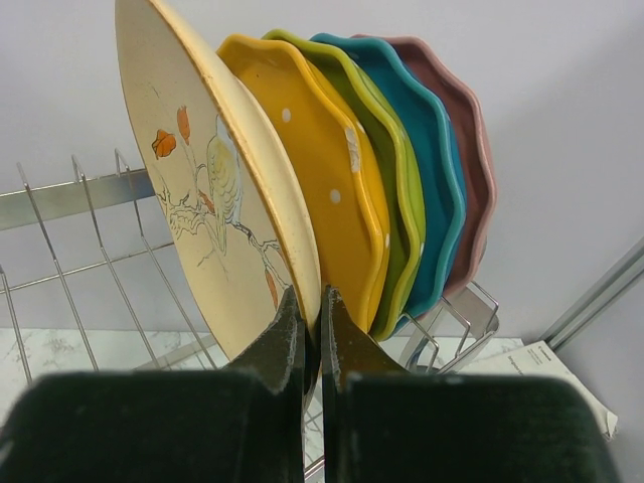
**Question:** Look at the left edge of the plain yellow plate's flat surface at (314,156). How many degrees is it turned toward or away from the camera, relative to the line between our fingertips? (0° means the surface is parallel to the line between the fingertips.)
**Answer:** 48° away

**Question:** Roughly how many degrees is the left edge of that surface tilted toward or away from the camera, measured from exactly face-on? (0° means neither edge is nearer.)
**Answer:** 49° away

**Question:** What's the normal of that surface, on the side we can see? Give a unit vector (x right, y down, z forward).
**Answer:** (-0.74, 0.18, -0.65)

